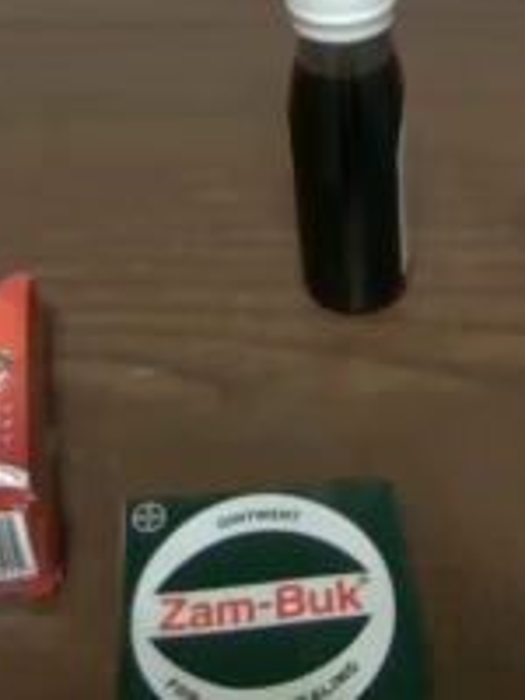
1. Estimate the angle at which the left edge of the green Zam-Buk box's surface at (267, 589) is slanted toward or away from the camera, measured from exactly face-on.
7° away
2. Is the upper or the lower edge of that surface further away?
upper
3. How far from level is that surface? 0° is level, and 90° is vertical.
1°
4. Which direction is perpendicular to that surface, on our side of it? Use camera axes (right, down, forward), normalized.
[-0.10, -0.70, -0.71]
